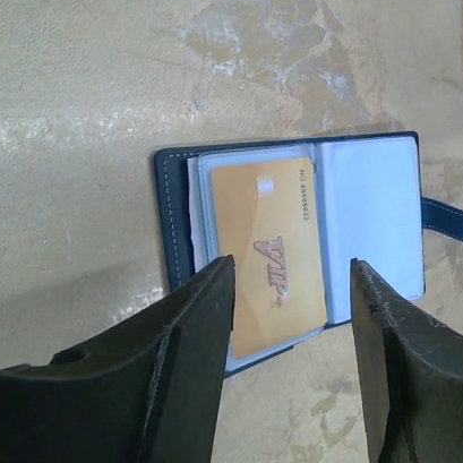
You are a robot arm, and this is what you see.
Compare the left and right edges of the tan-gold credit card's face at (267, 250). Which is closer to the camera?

The left edge

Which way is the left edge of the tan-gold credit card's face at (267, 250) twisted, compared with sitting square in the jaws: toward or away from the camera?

Toward the camera

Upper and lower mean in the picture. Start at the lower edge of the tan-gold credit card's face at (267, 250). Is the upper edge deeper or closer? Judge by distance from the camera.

Closer

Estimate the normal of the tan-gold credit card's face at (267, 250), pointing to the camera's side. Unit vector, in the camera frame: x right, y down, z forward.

x=0.48, y=0.09, z=-0.87

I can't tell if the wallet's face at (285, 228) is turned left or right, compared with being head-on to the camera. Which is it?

Right

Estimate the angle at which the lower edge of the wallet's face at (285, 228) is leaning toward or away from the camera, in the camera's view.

5 degrees away from the camera

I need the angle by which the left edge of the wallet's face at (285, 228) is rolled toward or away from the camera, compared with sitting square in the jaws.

39 degrees toward the camera

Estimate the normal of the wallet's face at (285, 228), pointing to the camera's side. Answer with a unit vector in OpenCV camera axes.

x=0.49, y=0.09, z=-0.87

